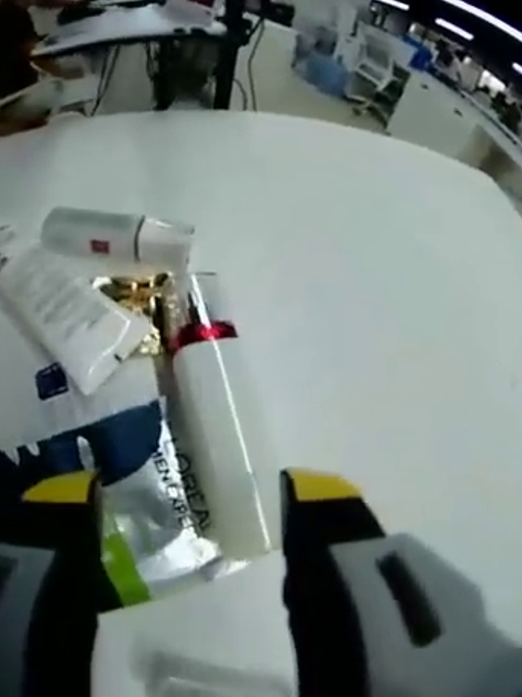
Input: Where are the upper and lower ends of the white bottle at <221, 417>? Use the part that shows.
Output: <184, 275> and <257, 556>
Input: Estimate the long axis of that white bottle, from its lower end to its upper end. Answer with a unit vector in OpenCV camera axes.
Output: (-0.30, -0.92, 0.26)
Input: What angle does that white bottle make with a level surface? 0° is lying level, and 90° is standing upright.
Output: 4°
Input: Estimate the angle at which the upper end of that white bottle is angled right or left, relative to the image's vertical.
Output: Left by 15°
